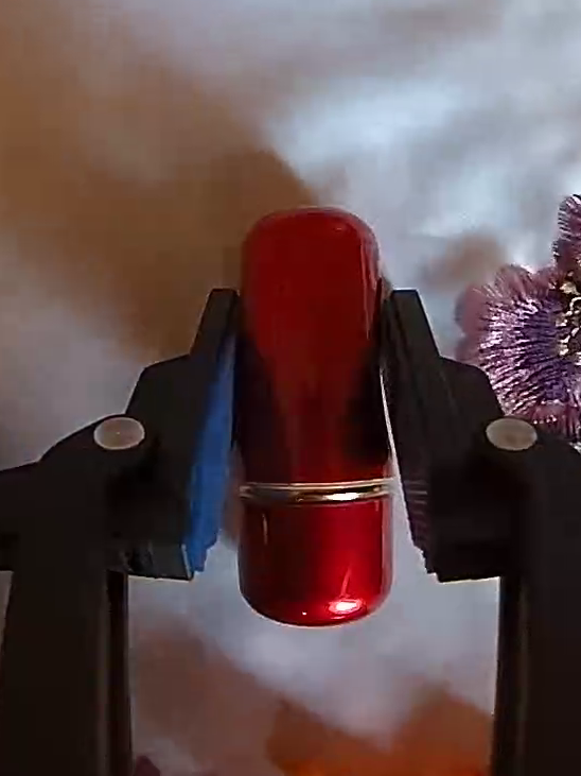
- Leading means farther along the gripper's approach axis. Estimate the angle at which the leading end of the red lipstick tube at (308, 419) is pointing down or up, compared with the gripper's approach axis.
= up by 50°
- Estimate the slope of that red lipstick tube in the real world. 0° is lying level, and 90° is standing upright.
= 4°
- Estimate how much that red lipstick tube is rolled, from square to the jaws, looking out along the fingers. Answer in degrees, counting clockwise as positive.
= -2
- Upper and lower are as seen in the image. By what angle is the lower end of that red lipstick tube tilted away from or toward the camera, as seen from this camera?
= 0°
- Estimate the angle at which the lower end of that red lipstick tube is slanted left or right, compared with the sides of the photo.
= right by 2°
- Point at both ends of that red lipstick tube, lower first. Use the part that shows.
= (314, 627) and (302, 208)
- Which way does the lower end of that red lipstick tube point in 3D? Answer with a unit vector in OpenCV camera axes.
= x=0.02, y=1.00, z=-0.06
